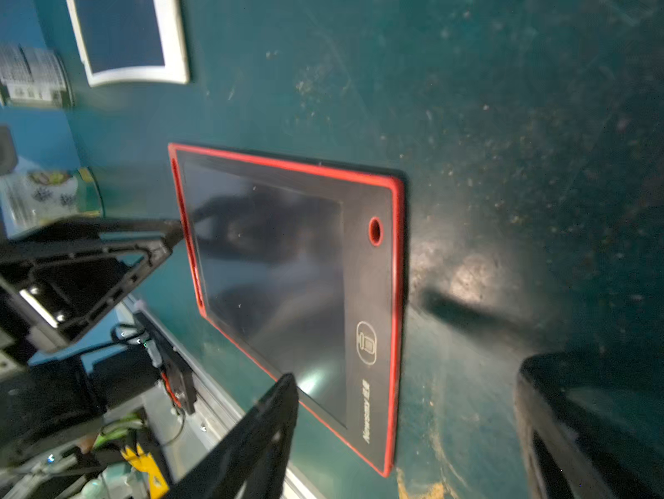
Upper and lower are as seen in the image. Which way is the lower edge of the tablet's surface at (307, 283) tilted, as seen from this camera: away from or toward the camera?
Away
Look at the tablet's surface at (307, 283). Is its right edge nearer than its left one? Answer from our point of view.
Yes
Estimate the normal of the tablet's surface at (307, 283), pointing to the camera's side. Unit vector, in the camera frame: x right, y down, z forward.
[-0.74, 0.26, -0.62]
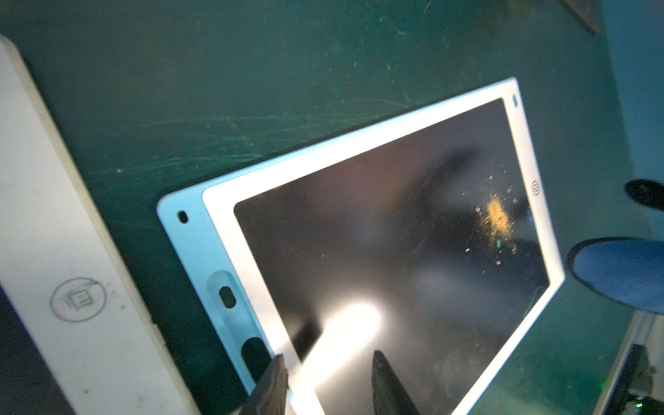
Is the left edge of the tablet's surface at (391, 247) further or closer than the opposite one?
Closer
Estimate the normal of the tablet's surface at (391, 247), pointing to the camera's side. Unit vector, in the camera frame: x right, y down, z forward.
[0.46, -0.09, -0.88]
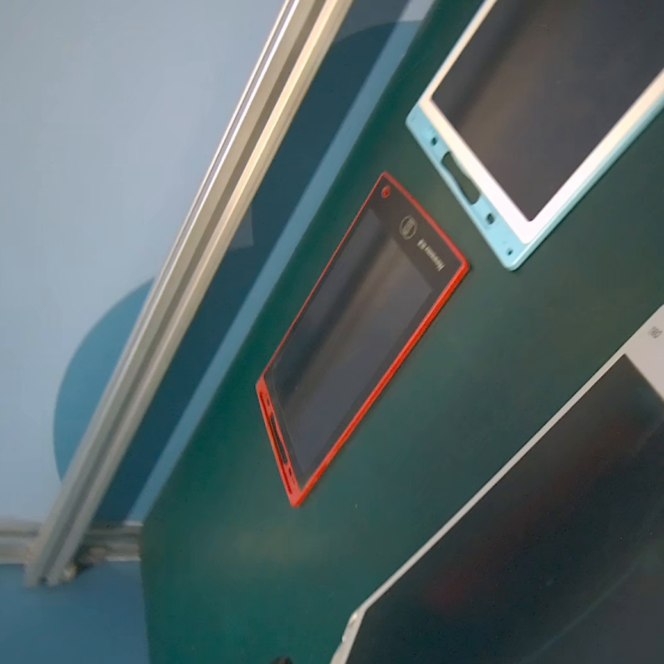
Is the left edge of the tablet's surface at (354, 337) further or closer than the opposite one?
Further
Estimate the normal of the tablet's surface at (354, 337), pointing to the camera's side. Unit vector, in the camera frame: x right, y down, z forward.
[-0.82, -0.29, -0.49]
